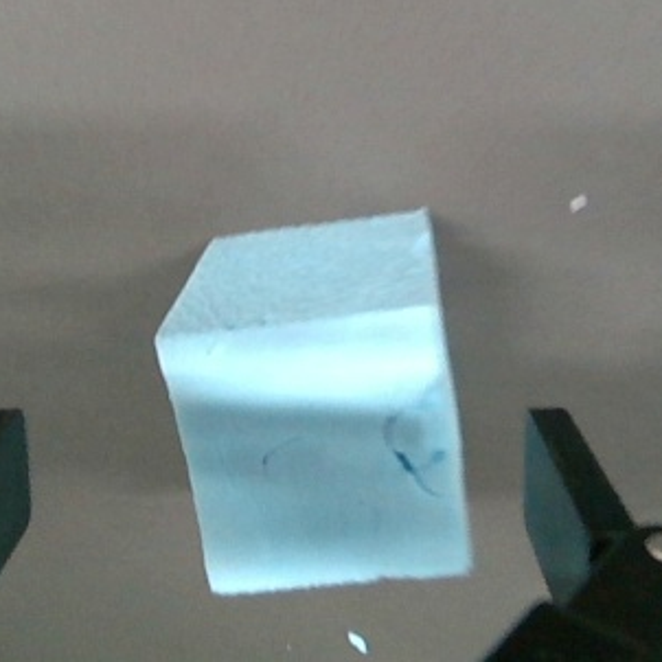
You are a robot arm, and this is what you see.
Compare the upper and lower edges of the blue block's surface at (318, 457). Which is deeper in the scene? Lower.
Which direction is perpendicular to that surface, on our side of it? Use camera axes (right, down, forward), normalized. [-0.04, 0.40, -0.92]
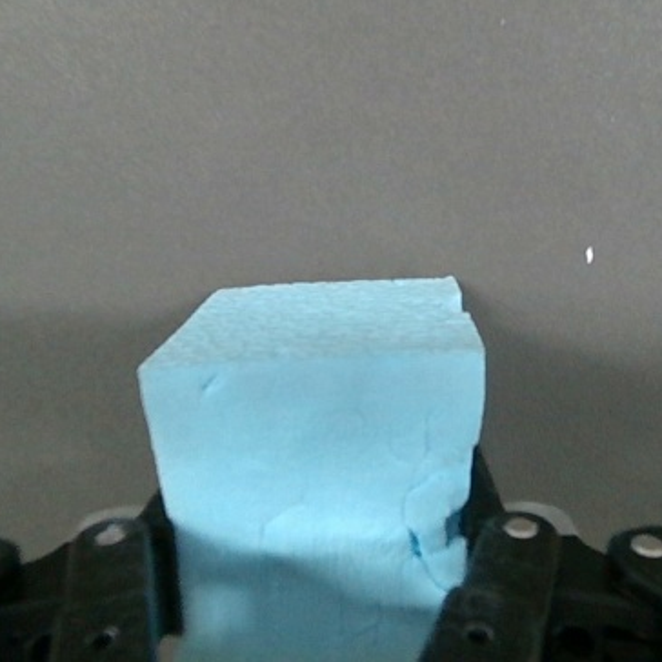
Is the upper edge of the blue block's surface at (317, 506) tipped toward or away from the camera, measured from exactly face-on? Toward.
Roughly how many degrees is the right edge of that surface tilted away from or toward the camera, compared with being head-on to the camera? Toward by 1°.
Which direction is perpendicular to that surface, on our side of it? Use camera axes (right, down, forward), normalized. [-0.01, 0.35, -0.94]
